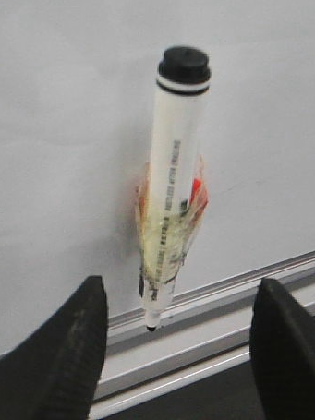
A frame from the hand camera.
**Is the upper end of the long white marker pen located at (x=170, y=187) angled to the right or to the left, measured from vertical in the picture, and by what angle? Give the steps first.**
Ends: upper (x=187, y=46); lower (x=151, y=330)
Result: right by 7°

